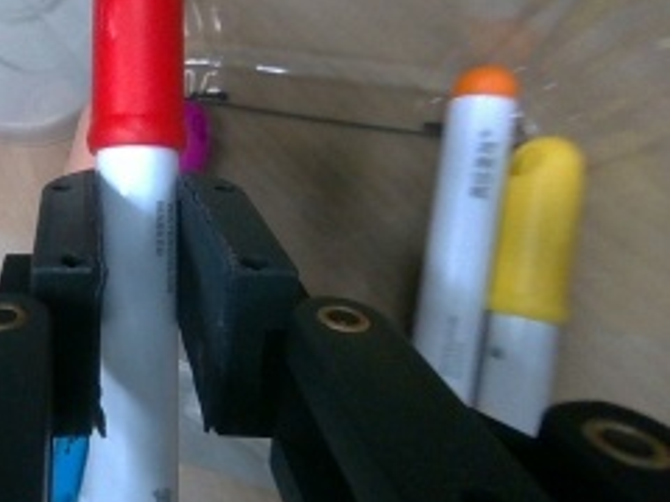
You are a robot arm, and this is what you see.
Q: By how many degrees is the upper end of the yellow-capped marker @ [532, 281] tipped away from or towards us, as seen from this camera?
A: 4 degrees away
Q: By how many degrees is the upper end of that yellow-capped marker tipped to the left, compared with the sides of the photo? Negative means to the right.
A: -9
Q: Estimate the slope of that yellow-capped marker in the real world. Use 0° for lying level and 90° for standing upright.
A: 1 degree
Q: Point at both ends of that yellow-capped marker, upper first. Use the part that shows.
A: [553, 137] and [510, 427]
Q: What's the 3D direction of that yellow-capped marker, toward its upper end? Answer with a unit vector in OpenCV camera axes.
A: [0.18, -0.98, 0.07]
